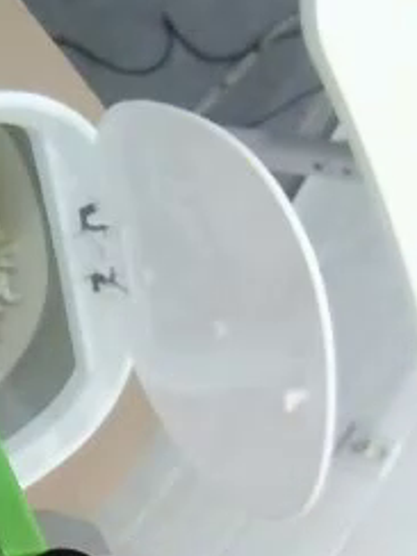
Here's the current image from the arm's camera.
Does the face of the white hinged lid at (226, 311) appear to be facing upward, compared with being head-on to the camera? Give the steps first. Normal (right, down, forward): [-0.85, 0.30, -0.43]
Result: no
